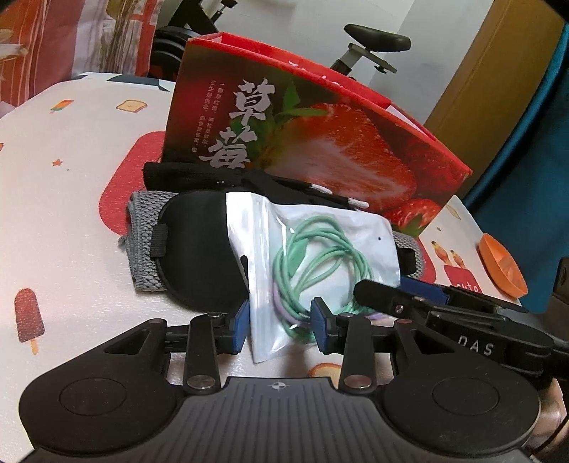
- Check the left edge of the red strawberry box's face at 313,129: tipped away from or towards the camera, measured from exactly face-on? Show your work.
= Normal (right, down, forward): x=0.09, y=0.69, z=-0.71
Result: towards
